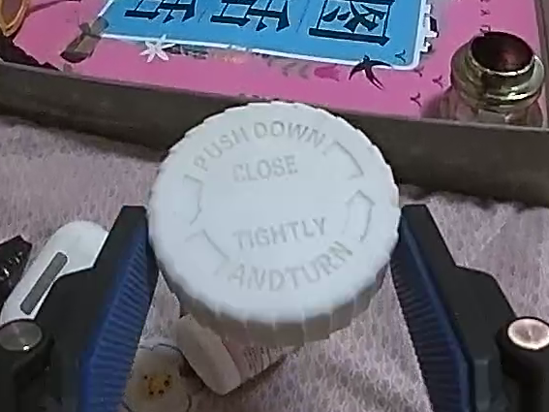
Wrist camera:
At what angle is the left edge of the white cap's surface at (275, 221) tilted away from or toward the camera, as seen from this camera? 2 deg away from the camera
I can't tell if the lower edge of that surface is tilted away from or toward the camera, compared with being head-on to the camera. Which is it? toward the camera
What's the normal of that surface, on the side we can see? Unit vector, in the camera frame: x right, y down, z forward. x=-0.03, y=-0.44, z=-0.90
